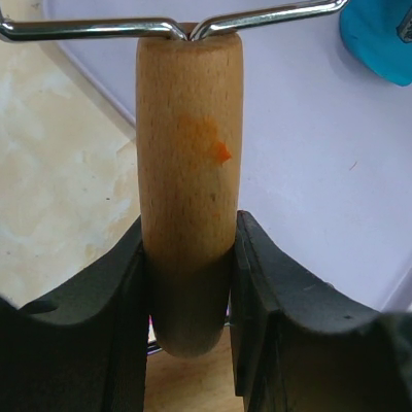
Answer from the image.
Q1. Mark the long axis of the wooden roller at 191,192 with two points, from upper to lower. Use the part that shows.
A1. 196,33 and 186,356

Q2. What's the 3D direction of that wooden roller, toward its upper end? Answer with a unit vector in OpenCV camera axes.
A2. (0.04, -0.87, -0.48)

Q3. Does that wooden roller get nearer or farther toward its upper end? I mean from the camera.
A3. Nearer

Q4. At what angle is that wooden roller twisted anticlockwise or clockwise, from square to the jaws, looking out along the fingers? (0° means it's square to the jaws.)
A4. 2° clockwise

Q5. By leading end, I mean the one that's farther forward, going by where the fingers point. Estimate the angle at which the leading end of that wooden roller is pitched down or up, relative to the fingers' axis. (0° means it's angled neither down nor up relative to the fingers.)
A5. 64° up

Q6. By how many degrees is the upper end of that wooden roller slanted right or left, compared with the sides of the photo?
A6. 2° right

